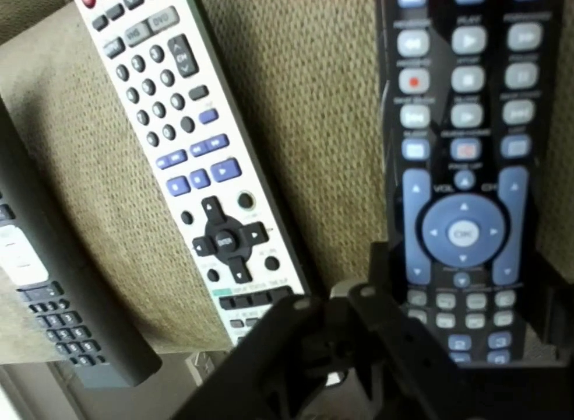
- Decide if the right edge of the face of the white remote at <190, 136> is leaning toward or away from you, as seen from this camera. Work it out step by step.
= Normal (right, down, forward): x=-0.45, y=0.33, z=-0.83
Result: toward me
